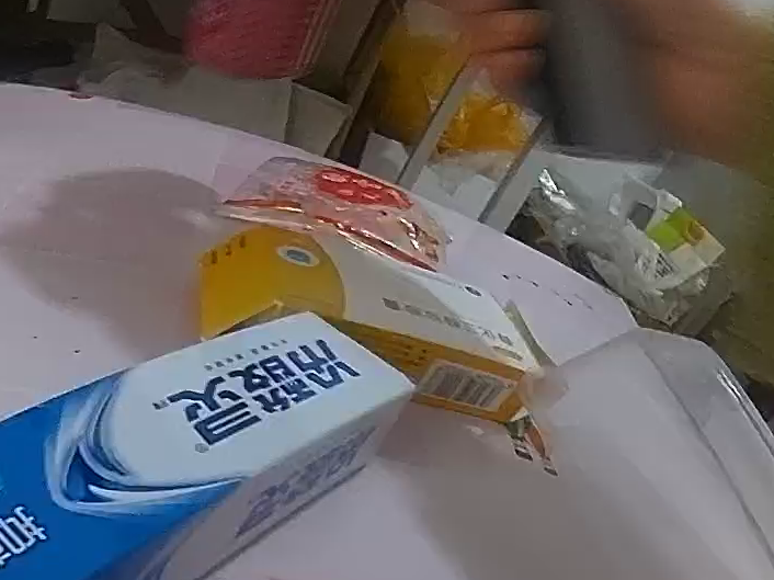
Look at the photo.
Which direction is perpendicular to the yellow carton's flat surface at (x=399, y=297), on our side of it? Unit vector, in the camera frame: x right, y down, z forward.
[0.43, -0.81, -0.40]
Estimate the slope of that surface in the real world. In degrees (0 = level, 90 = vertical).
3 degrees
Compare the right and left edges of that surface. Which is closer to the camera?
the left edge
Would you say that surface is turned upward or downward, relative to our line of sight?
upward
